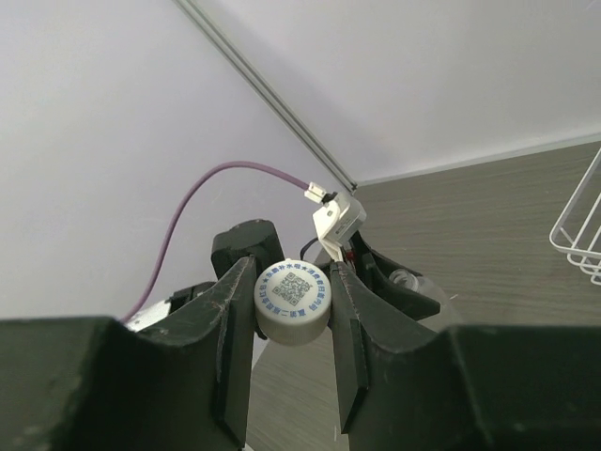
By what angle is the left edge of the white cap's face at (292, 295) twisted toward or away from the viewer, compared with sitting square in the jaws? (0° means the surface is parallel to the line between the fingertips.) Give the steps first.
Normal (right, down, forward): x=0.03, y=-0.71, z=-0.70
Line between the fingertips: x=1.00, y=0.01, z=0.00
Result: 1 degree toward the viewer.
